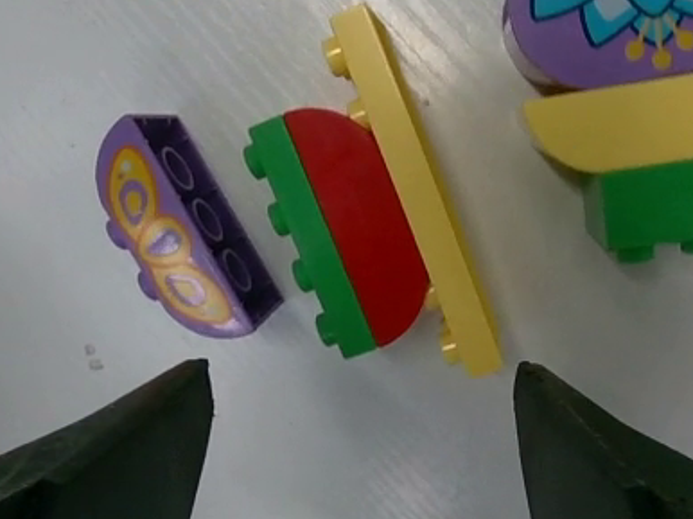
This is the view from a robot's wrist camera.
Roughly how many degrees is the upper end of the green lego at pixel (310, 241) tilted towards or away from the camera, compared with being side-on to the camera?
4° towards the camera

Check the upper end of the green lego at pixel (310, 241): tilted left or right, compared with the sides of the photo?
Left

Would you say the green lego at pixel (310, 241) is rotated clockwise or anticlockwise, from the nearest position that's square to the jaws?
Anticlockwise

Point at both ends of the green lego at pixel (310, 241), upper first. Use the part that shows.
(260, 123) and (360, 355)

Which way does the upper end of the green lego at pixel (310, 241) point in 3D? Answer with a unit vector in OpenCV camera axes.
(-0.39, -0.91, -0.11)

